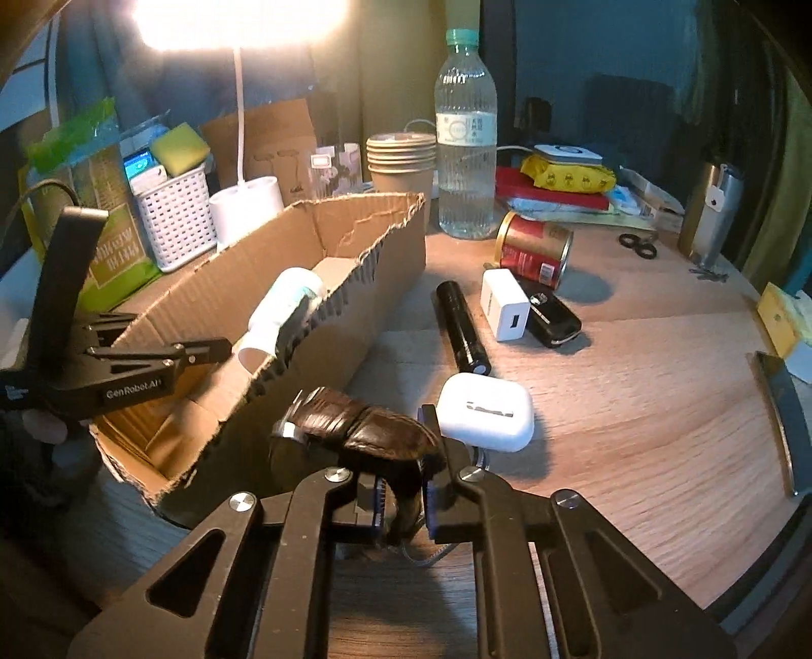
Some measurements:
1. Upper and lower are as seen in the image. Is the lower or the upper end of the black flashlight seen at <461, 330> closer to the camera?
Lower
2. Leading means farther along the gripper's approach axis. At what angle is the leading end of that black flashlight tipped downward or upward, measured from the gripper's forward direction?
27 degrees up
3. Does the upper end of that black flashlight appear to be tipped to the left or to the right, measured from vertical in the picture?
Left
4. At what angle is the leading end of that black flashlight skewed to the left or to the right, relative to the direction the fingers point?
7 degrees left
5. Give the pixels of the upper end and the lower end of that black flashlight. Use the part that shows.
<442, 281> and <478, 379>
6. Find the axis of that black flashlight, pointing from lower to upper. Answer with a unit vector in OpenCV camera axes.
(-0.12, -0.66, 0.74)
